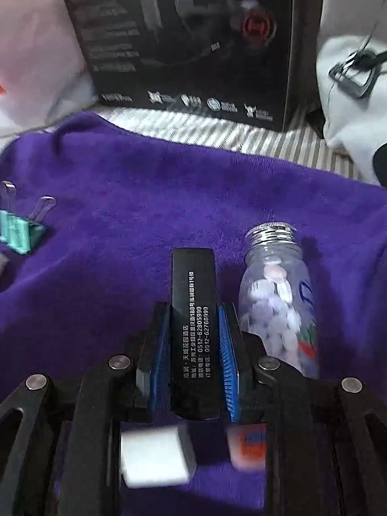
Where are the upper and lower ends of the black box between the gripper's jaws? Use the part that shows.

x=193, y=247 and x=197, y=421

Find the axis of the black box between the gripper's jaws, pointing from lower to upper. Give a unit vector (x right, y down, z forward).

[-0.02, -0.90, 0.43]

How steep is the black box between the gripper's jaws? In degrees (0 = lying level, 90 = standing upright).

1°

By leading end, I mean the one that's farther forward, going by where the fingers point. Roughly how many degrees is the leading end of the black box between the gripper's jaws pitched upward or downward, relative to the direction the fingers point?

up by 46°

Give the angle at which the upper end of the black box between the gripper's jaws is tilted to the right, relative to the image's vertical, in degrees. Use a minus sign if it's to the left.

-1

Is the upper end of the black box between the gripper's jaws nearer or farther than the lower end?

farther

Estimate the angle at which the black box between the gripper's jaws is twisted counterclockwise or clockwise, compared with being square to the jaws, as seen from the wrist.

CCW by 2°

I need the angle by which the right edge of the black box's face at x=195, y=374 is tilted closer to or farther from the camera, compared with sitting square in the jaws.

closer by 1°

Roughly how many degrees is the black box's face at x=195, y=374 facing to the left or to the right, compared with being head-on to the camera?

left by 1°

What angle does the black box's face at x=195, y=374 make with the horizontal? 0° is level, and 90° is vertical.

7°

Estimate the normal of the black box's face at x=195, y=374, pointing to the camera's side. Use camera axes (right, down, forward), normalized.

[-0.02, -0.38, -0.93]

